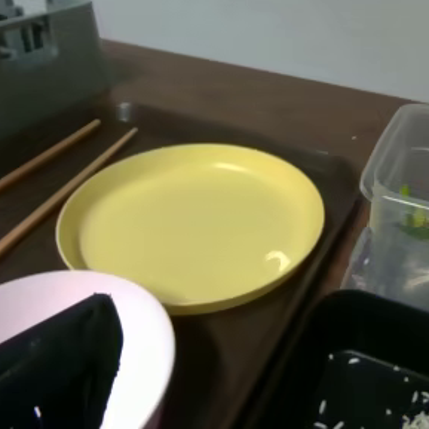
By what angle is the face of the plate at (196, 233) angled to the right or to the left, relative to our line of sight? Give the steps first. Normal (right, down, forward): [-0.06, -0.78, -0.63]
Result: to the left by 8°
